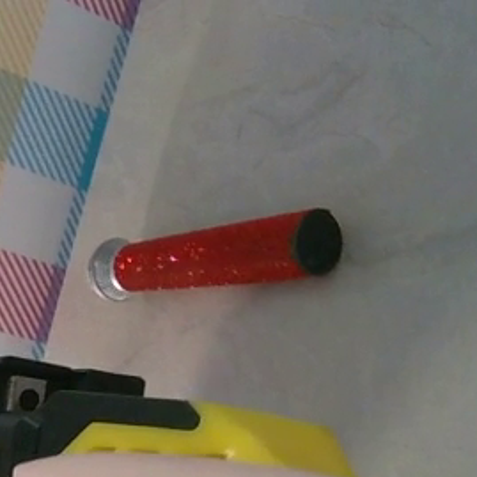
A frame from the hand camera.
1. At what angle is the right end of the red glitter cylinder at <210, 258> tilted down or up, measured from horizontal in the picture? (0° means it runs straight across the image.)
8° up
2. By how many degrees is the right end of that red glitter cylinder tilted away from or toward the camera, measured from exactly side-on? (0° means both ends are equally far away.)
50° toward
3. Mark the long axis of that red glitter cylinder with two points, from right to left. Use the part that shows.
<341, 241> and <91, 274>
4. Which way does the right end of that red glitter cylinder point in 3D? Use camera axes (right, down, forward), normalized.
x=0.69, y=-0.09, z=-0.72
